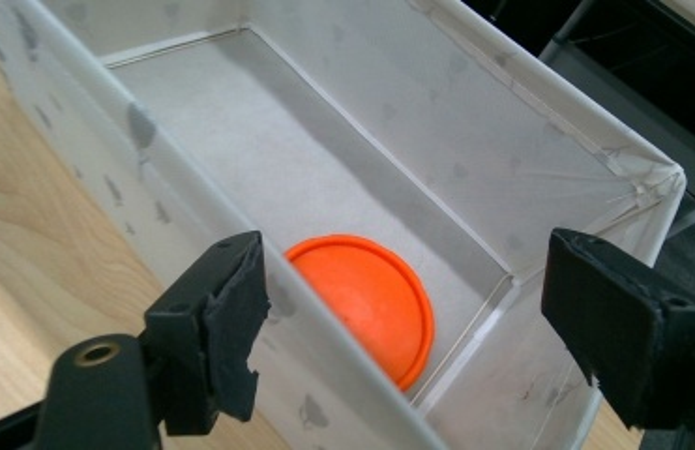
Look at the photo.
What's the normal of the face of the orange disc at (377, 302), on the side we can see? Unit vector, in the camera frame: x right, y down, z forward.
(0.14, -0.48, -0.86)

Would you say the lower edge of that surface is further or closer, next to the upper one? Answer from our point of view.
Closer

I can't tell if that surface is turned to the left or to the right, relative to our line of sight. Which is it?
To the right

